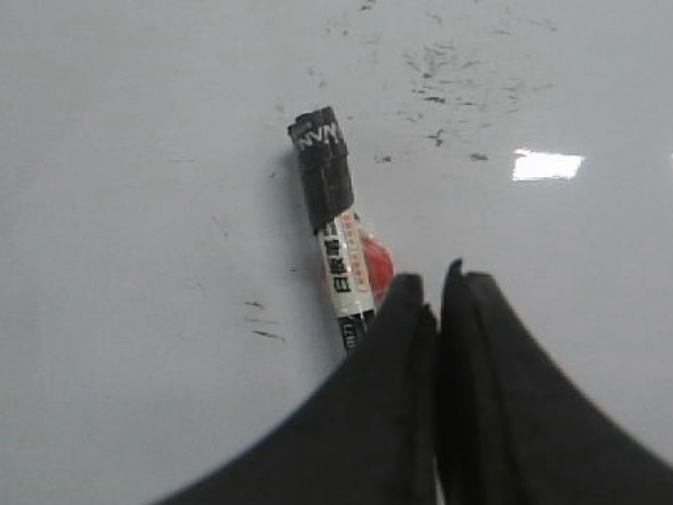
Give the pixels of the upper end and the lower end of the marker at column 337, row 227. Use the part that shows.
column 310, row 110 and column 364, row 346

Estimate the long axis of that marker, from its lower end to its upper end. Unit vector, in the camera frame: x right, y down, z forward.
x=-0.23, y=-0.97, z=-0.02

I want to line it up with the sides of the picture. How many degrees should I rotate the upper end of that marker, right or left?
Turn it right by 13 degrees

